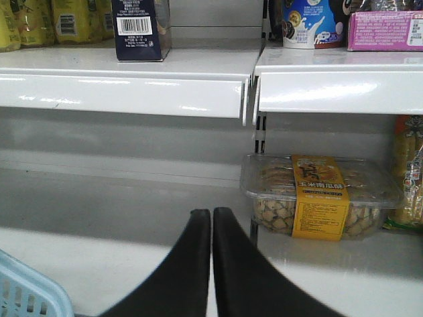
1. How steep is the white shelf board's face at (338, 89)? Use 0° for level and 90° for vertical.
69 degrees
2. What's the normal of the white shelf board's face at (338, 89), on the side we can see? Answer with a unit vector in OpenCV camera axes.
[-0.17, 0.07, -0.98]
